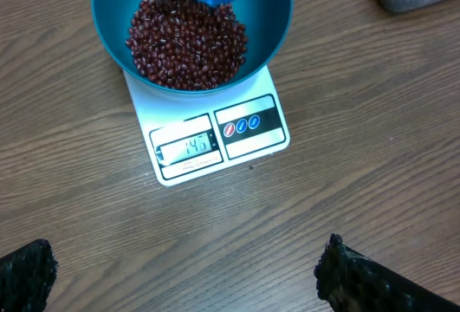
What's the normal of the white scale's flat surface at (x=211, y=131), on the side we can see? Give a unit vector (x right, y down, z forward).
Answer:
x=0.18, y=0.00, z=-0.98
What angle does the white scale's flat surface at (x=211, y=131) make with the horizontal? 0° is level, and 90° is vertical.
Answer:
6 deg
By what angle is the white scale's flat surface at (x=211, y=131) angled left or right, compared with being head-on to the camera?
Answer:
Right by 7 deg
